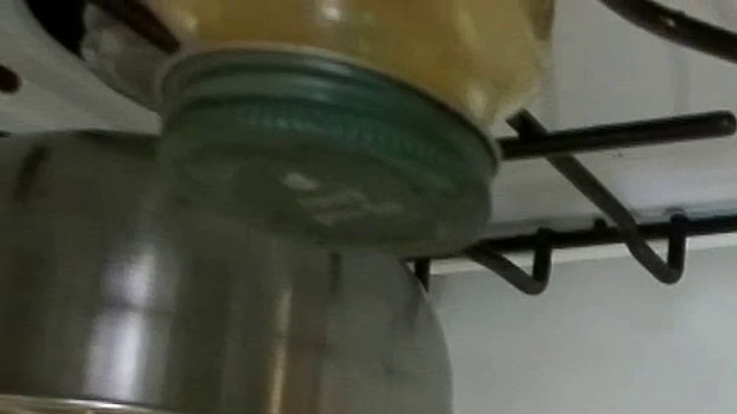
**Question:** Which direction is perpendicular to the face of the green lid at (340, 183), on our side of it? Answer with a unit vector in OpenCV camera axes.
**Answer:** (-0.11, 0.90, -0.41)

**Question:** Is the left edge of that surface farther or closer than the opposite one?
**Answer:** Farther.

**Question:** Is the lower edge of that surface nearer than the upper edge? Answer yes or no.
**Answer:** No.

